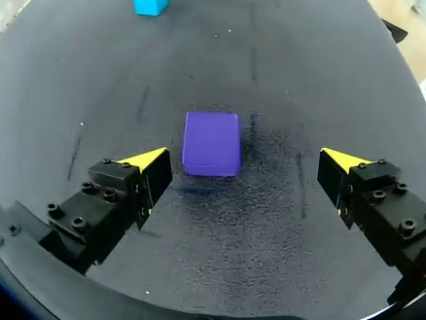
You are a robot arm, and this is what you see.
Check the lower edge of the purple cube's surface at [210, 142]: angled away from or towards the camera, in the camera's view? Towards the camera.
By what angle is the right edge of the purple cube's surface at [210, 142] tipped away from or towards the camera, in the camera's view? Towards the camera by 1 deg.
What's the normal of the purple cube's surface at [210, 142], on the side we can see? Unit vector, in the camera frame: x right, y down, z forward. x=-0.01, y=-0.15, z=-0.99
